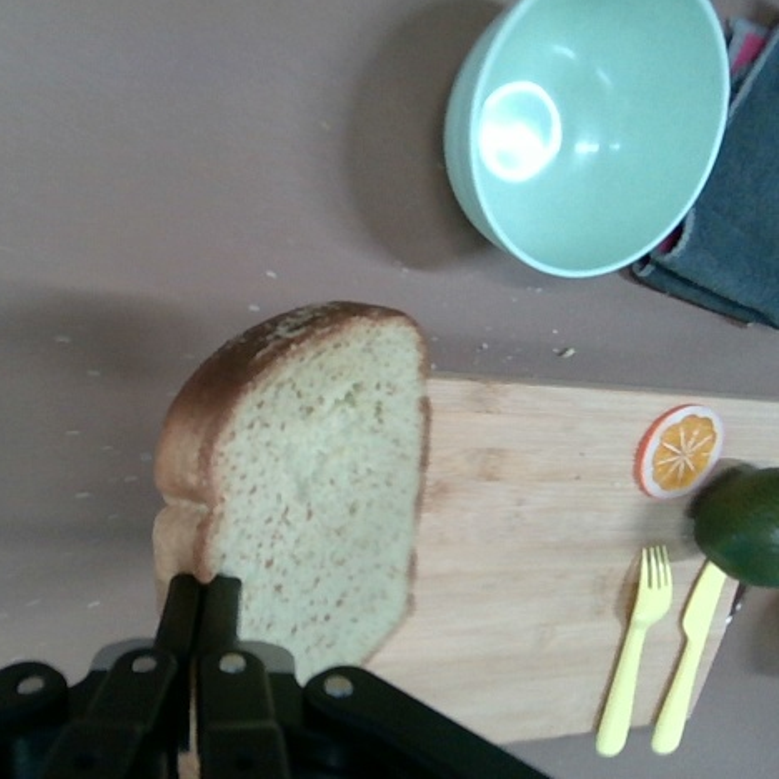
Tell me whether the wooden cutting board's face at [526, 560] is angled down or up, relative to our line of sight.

down

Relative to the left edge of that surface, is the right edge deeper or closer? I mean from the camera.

deeper

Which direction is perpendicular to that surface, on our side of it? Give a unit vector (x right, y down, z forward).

(0.43, 0.30, -0.85)

